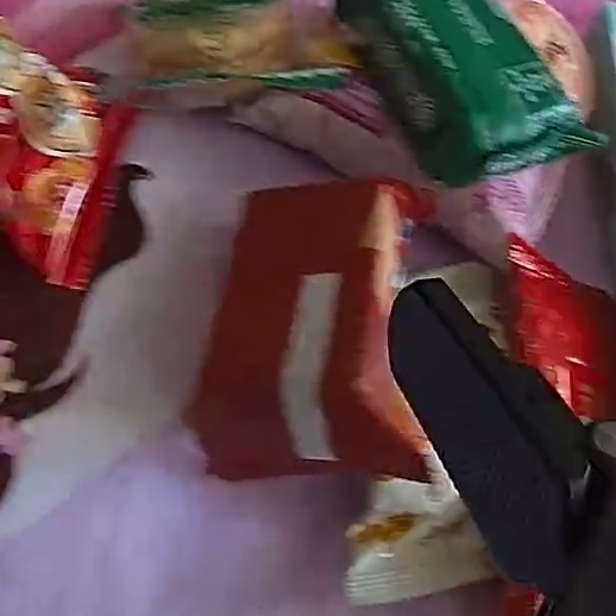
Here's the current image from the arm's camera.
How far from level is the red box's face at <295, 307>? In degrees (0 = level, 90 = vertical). 37 degrees.
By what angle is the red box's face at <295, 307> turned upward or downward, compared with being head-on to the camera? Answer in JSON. {"direction": "up", "degrees": 33}
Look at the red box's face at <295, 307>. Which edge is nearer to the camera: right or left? The right edge.
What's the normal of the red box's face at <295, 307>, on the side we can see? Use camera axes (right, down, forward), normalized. [-0.33, -0.51, -0.79]
